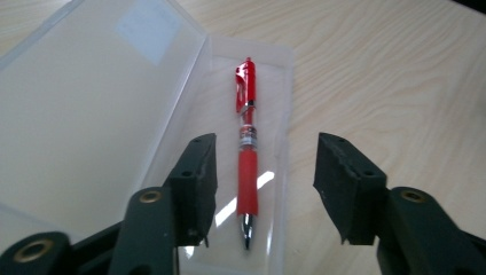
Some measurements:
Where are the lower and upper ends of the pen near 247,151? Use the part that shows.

249,249 and 245,57

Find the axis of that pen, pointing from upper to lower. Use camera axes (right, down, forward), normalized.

x=0.01, y=0.83, z=-0.56

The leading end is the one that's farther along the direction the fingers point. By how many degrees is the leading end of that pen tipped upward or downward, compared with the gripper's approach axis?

up by 38°

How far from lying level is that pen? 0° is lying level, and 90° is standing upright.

2°

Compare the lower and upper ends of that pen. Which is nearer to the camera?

lower

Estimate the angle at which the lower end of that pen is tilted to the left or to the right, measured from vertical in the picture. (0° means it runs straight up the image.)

right by 1°

